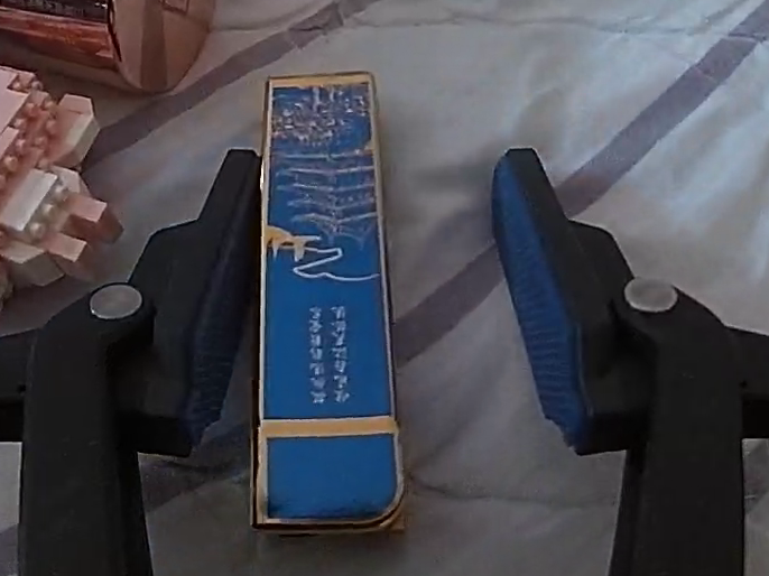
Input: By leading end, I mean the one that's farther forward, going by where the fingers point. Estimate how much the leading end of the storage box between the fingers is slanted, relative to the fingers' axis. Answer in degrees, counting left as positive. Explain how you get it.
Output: Ends: upper x=320, y=74; lower x=331, y=531
Axis, lower to upper (right, down, forward): (-0.07, -0.88, 0.46)
Fingers: (-0.01, -0.63, 0.78)
Result: 4
